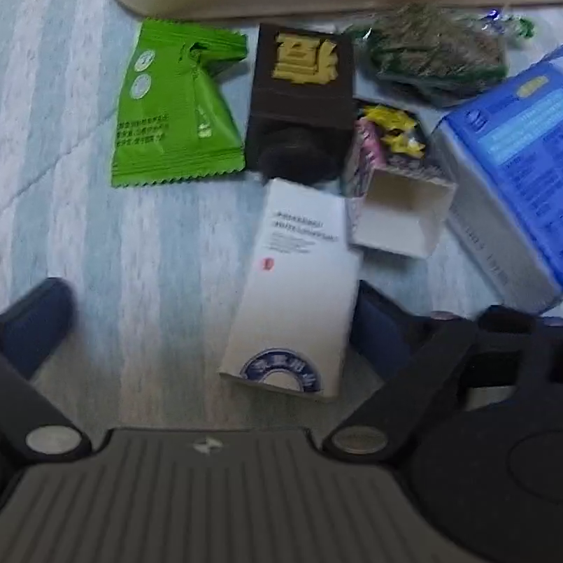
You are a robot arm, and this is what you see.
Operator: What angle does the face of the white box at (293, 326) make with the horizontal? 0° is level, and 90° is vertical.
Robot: 12 degrees
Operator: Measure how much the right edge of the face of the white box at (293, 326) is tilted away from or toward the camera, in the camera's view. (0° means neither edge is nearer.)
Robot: 1 degree away
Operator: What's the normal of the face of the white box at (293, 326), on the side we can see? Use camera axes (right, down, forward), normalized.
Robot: (0.00, -0.15, -0.99)
